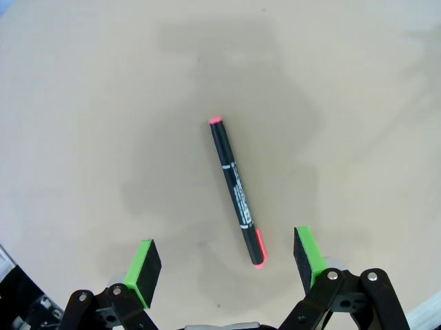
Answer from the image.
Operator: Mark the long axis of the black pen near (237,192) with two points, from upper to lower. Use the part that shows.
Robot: (213,118) and (260,266)
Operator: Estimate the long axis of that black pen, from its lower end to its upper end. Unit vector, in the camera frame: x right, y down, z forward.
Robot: [-0.30, -0.90, -0.31]
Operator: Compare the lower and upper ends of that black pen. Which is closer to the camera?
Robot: upper
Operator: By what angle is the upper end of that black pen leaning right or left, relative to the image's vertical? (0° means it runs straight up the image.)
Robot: left by 18°
